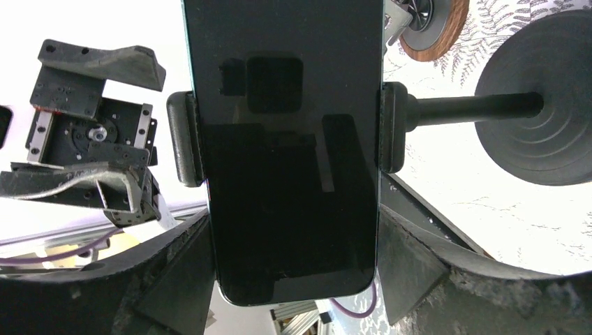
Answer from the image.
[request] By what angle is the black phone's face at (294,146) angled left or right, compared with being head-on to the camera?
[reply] right by 4 degrees
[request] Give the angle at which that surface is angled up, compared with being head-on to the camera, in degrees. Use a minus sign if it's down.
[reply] -13
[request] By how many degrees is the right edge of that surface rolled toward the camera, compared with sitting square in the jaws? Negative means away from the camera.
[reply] -5
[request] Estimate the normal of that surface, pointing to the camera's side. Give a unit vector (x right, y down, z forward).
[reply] (0.07, 0.29, -0.95)
